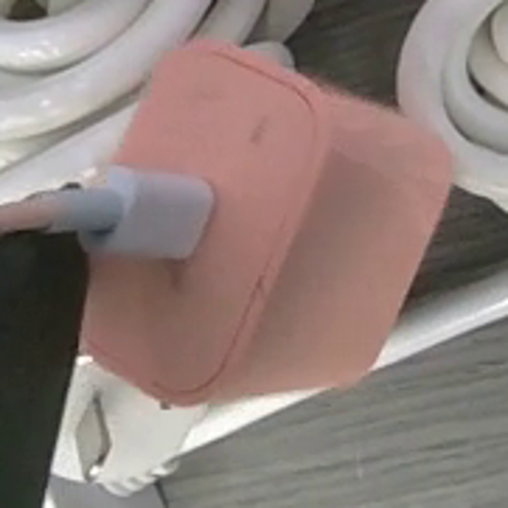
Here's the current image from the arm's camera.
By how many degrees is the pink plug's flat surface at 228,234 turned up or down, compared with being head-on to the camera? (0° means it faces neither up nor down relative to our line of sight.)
up by 10°
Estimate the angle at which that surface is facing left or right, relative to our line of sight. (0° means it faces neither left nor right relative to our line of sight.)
left by 29°
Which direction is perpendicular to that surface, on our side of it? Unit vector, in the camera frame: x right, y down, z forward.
(-0.46, -0.14, -0.88)
